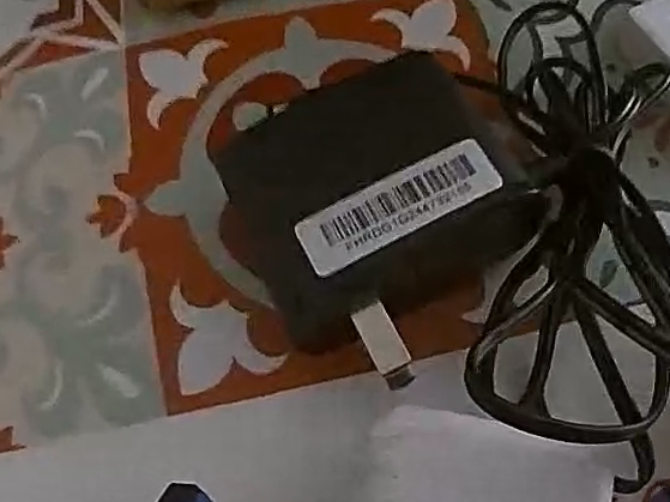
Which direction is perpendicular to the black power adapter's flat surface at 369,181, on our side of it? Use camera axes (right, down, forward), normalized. [-0.18, -0.42, -0.89]
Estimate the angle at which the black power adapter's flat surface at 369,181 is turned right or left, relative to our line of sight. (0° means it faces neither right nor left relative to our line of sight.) 9° left.
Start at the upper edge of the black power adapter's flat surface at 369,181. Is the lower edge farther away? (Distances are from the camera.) No.
